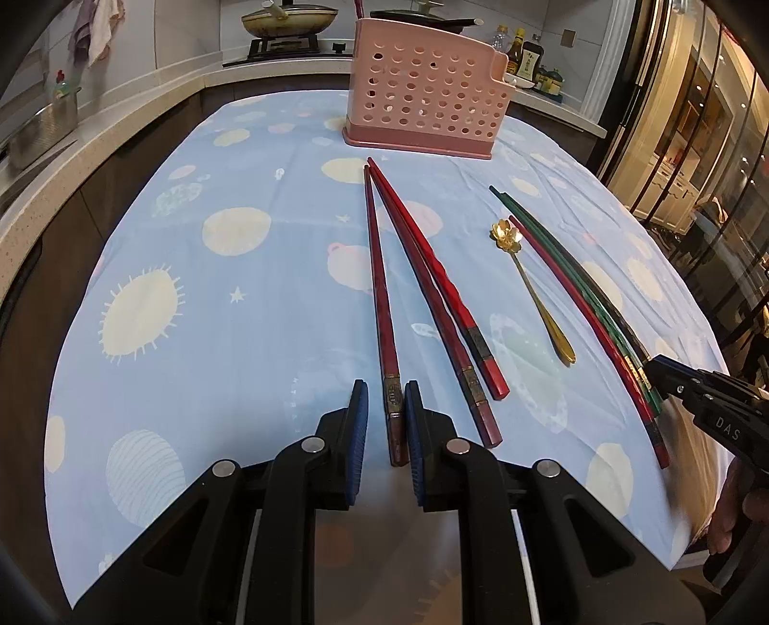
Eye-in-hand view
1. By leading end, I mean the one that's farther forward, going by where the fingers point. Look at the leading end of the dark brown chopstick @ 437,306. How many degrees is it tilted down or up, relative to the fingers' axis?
40 degrees up
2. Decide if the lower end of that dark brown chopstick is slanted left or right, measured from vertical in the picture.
right
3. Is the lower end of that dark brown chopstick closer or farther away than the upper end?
closer
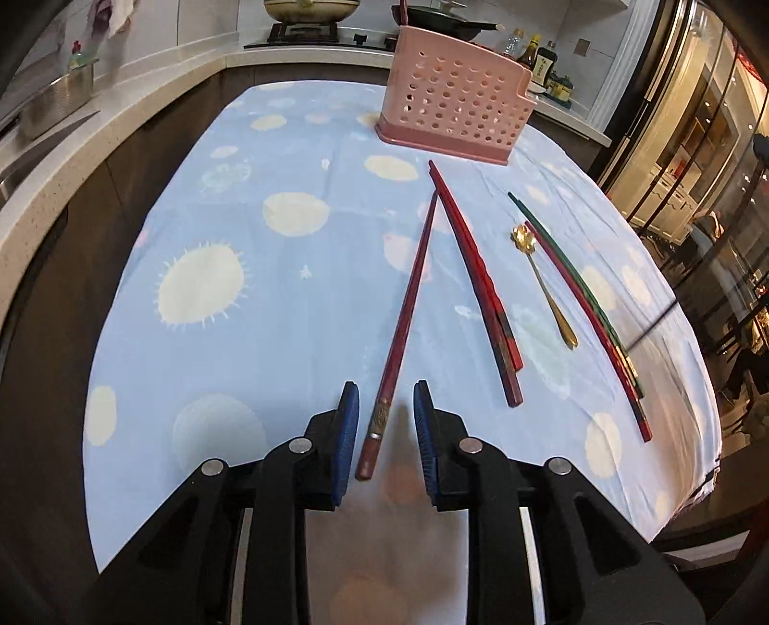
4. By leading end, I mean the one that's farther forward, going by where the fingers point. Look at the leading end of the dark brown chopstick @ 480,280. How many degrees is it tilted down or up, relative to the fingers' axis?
42 degrees up
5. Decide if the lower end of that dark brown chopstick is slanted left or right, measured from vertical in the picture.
right
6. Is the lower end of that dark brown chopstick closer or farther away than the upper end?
closer
